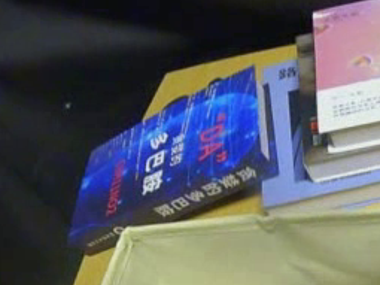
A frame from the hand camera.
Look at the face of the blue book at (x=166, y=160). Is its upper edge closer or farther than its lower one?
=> Farther.
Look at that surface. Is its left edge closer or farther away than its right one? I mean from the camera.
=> Farther away.
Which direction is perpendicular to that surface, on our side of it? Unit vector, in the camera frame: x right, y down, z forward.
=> x=-0.59, y=-0.59, z=-0.56
